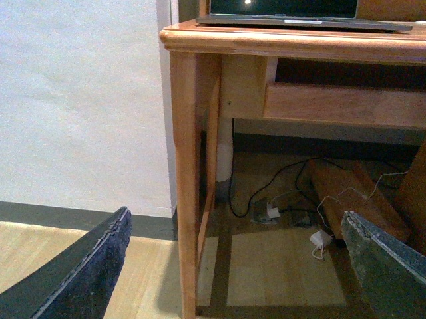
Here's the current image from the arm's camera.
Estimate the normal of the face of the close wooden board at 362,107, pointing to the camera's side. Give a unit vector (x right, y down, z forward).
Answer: (-0.14, 0.25, -0.96)
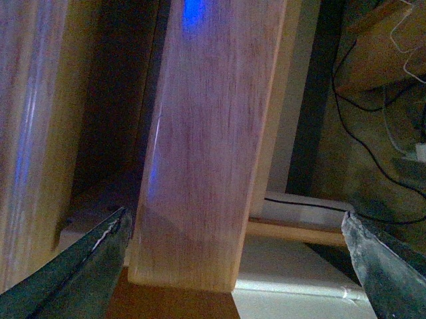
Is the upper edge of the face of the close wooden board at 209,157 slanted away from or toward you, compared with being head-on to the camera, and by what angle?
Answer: Toward by 3°
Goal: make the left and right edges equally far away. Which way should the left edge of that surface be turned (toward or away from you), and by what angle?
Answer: Turn it away from me by 1°
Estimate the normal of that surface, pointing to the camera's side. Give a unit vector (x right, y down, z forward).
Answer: (0.04, 0.06, -1.00)
